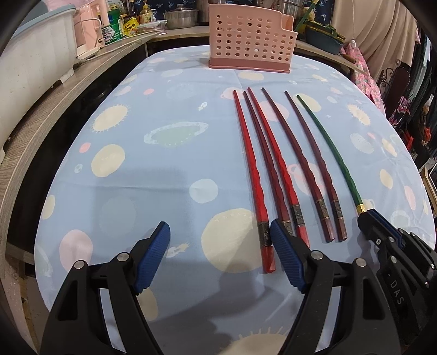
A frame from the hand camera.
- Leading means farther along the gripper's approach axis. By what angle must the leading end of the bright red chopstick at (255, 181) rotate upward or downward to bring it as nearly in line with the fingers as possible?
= Turn it 42 degrees down
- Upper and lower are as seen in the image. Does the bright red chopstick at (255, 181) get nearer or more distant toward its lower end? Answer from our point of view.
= Nearer
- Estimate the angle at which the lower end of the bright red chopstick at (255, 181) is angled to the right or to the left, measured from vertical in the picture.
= 11 degrees right
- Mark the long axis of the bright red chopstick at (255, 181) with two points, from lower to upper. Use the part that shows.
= (269, 273) and (233, 90)
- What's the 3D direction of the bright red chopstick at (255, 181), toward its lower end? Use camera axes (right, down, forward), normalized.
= (0.06, 0.84, -0.54)
